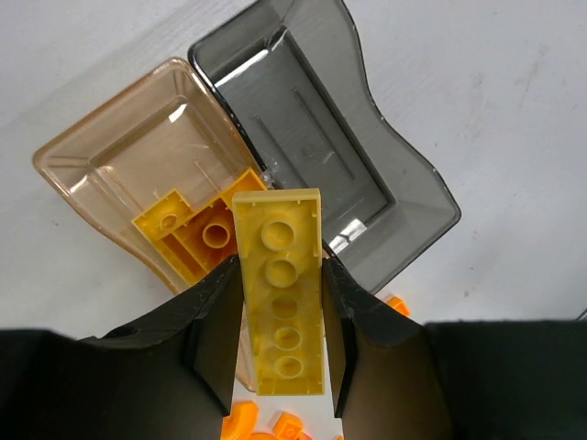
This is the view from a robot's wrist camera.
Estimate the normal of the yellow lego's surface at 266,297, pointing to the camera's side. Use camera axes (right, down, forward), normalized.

(-0.01, 0.36, -0.93)

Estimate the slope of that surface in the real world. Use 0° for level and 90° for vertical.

20 deg

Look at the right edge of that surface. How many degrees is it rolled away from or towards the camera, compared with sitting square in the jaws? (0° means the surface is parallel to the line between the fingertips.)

0 deg

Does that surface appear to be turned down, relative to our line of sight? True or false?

true

